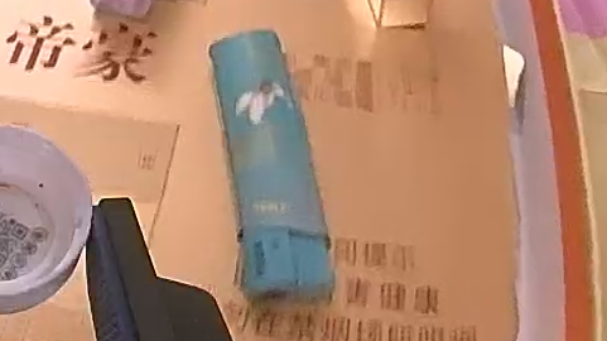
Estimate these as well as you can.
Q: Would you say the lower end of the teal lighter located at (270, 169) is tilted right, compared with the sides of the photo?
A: Yes.
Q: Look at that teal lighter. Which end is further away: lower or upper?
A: Upper.
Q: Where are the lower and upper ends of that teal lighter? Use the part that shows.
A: (293, 305) and (240, 33)
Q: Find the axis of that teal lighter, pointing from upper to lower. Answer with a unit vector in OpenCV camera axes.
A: [0.20, 0.85, -0.48]
